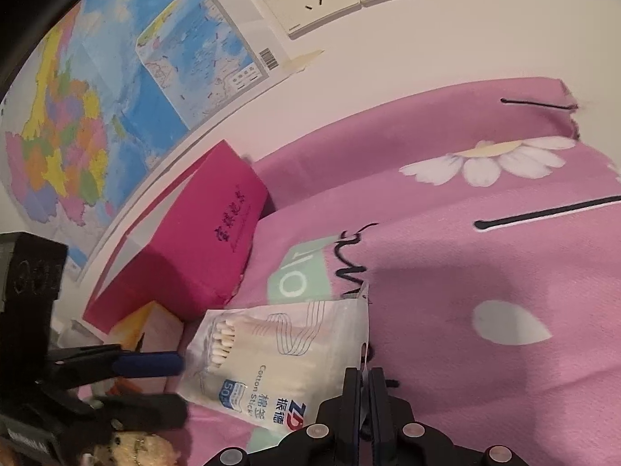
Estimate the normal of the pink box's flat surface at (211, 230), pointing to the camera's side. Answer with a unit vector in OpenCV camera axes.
(0.83, -0.34, -0.45)

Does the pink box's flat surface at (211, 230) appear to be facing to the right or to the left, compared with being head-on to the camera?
Right.

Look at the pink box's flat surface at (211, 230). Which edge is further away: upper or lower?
Upper.

